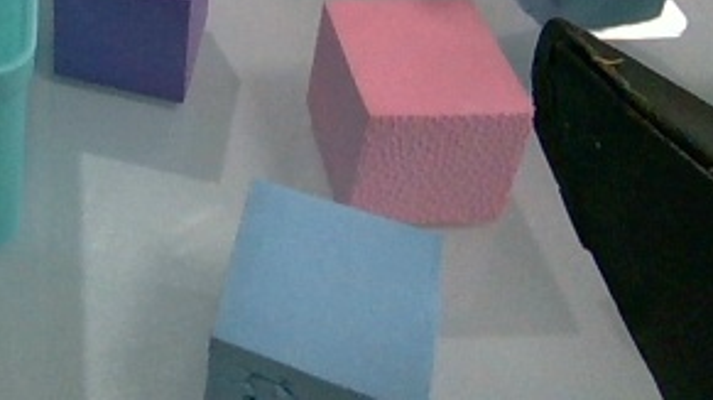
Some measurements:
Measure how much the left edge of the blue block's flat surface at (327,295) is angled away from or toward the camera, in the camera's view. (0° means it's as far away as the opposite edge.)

toward by 12 degrees

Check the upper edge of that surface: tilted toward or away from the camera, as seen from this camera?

away

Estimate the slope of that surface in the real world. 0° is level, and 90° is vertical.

0 degrees

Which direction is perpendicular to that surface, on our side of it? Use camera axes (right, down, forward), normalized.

[0.18, -0.63, -0.75]

